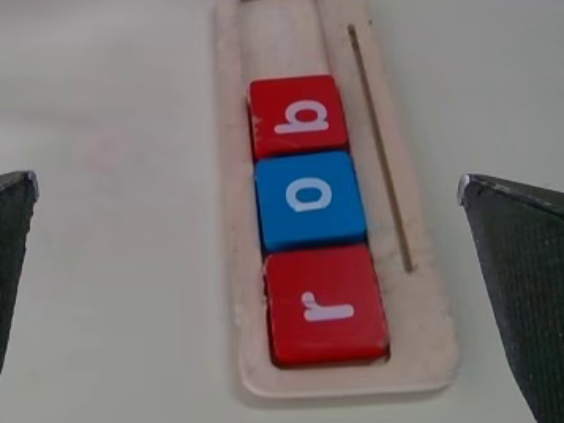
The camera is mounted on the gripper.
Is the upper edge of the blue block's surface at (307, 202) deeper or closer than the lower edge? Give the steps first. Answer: Normal (right, down, forward): [-0.01, -0.49, -0.87]
Result: Deeper.
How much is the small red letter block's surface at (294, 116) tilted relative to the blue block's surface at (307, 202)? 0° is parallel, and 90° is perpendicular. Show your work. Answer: Normal (right, down, forward): [0.00, -0.47, -0.88]
Other normal: [-0.01, -0.49, -0.87]
Result: 1°.
